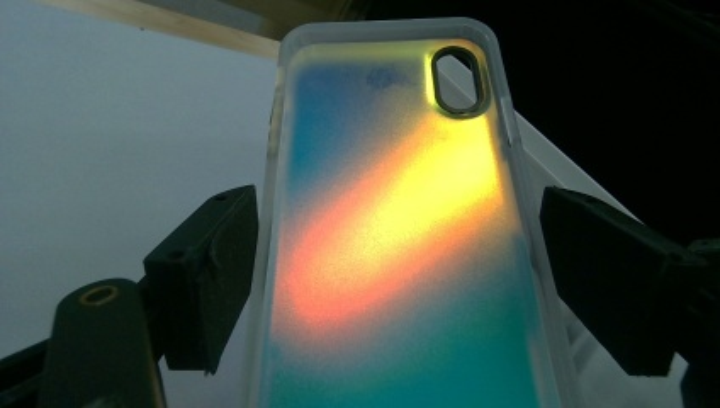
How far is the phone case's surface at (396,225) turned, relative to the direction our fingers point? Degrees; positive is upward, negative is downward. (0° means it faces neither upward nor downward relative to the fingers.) 42
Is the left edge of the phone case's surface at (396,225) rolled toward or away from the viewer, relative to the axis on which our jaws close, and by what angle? 2 degrees away
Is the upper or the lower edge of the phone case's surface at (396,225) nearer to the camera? lower
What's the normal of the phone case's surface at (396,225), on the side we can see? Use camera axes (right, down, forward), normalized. (-0.03, -0.41, -0.91)
